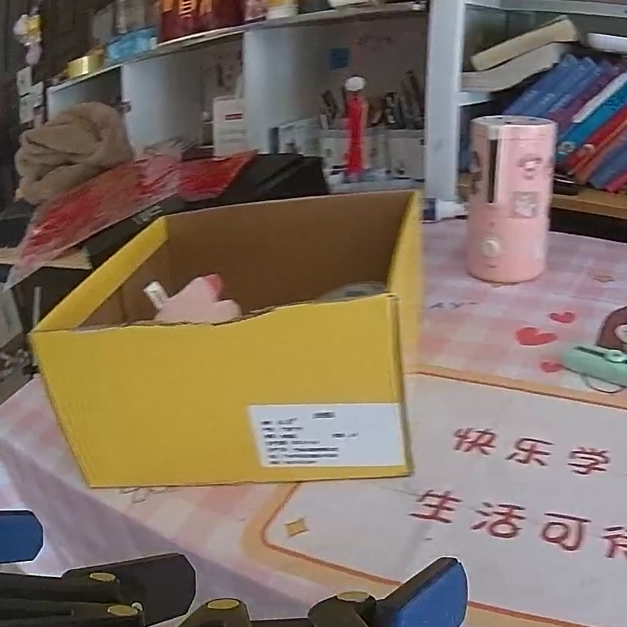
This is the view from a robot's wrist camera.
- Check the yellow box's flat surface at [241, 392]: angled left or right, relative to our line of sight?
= left
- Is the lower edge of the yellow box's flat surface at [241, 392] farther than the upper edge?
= yes
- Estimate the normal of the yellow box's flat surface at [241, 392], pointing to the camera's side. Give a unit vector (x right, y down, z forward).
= (-0.18, 0.44, -0.88)
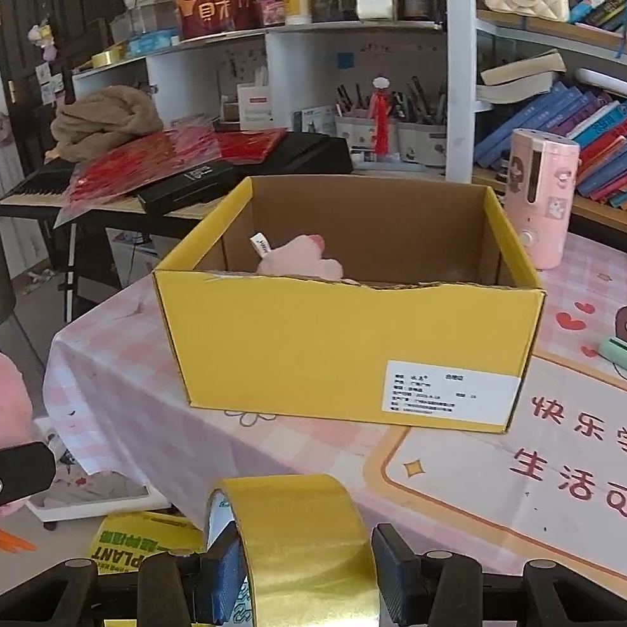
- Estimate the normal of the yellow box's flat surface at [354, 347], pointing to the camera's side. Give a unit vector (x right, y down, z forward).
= (-0.16, 0.53, -0.83)
